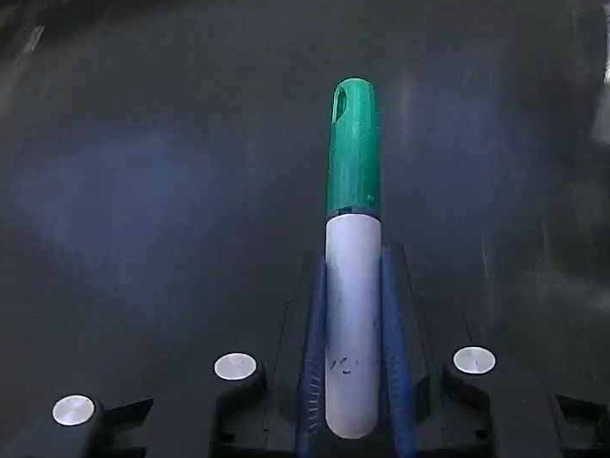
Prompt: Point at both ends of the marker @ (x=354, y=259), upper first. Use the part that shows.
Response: (x=356, y=78) and (x=351, y=438)

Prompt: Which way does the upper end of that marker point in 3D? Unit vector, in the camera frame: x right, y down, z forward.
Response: x=0.06, y=-0.91, z=0.41

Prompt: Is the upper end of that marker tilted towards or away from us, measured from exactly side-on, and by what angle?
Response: away from us by 24°

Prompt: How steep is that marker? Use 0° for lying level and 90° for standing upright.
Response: 2°

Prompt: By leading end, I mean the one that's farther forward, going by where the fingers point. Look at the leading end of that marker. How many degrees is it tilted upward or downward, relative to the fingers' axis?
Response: upward by 40°

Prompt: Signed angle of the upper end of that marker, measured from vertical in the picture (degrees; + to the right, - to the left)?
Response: 1

